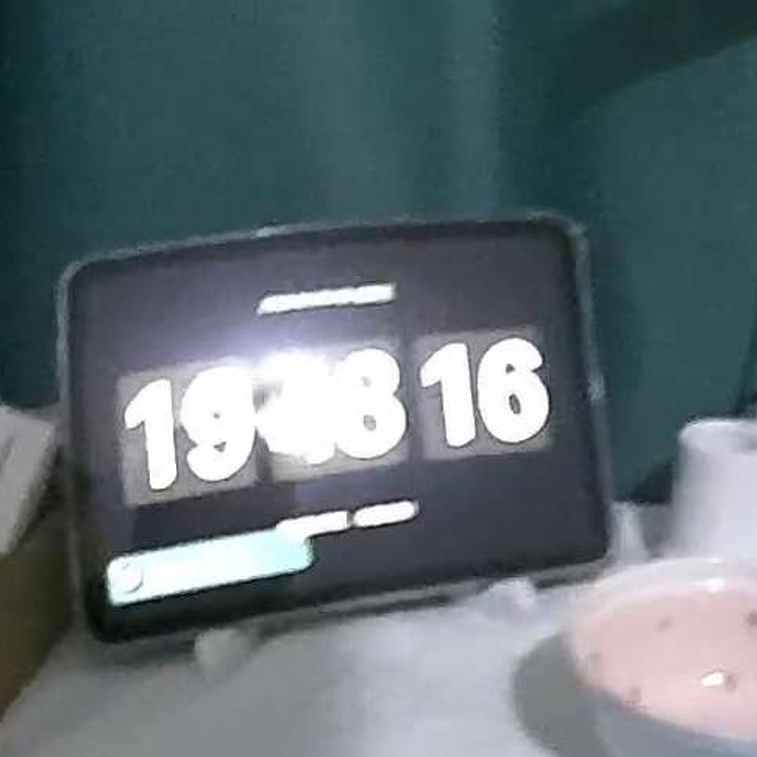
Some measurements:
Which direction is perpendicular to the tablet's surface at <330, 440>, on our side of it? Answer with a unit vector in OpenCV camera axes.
(0.12, -0.27, -0.96)

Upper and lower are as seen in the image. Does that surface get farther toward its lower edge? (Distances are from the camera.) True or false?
False

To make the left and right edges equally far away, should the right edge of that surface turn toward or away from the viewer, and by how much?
Turn it 4° toward the viewer

